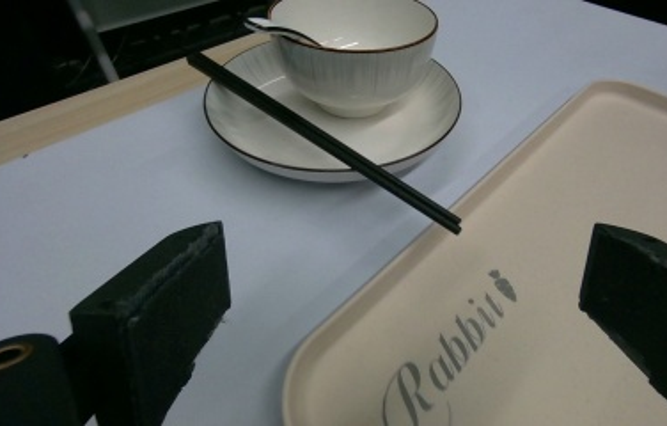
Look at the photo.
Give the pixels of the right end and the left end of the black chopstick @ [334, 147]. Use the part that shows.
[461, 228] and [188, 54]

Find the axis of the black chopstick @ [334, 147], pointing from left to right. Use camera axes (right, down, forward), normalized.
[0.74, 0.53, -0.42]

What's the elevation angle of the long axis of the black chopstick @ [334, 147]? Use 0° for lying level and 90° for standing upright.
4°

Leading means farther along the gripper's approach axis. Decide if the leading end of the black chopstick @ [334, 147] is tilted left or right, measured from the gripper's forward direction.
Left

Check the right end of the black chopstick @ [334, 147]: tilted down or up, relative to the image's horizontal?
Down

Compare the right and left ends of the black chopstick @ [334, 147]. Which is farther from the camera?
Left

